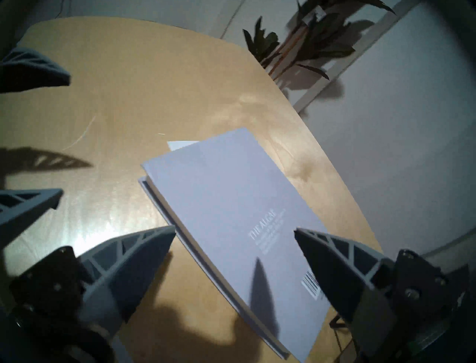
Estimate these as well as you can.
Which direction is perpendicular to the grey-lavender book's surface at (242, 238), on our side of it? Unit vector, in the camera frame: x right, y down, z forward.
x=0.51, y=-0.47, z=-0.72
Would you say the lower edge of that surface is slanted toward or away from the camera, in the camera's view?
Toward.
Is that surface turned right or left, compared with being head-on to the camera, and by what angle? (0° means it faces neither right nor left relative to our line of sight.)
33° right.
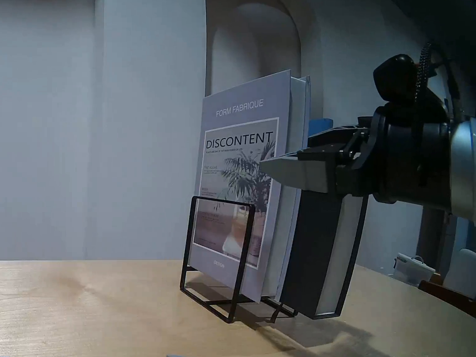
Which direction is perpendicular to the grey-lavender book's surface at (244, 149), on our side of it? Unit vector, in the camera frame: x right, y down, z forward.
x=-0.77, y=-0.10, z=-0.63
